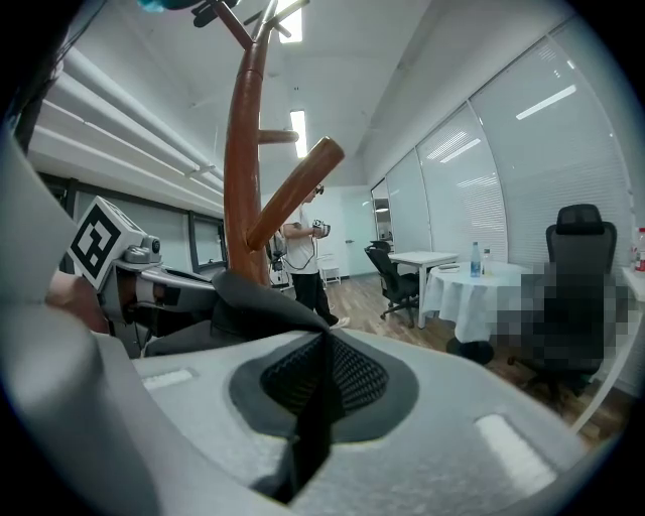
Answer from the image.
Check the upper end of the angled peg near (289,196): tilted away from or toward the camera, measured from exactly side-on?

toward

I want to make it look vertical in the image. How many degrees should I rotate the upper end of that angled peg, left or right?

turn it 40° left

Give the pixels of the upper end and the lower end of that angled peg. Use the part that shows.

(337,143) and (247,250)

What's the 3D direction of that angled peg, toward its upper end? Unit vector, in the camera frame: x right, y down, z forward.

x=0.68, y=-0.59, z=-0.43

